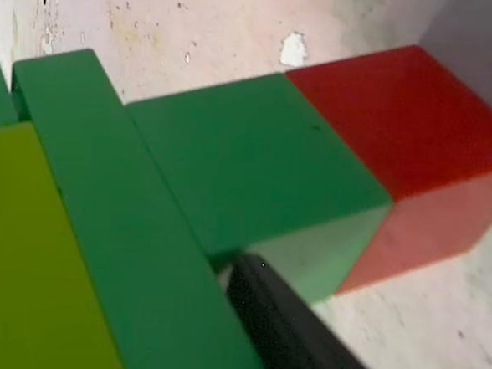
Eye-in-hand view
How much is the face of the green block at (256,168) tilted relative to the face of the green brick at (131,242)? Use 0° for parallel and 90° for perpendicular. 1°.
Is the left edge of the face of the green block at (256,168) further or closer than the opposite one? Closer.
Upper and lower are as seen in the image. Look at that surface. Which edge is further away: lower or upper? The upper edge.
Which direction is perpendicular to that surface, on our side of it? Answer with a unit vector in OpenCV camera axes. (0.33, -0.59, -0.73)
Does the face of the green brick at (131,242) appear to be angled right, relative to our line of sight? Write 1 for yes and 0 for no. 1
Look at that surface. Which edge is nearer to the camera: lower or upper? The lower edge.
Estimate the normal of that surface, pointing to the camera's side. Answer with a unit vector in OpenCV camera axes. (0.32, -0.59, -0.74)
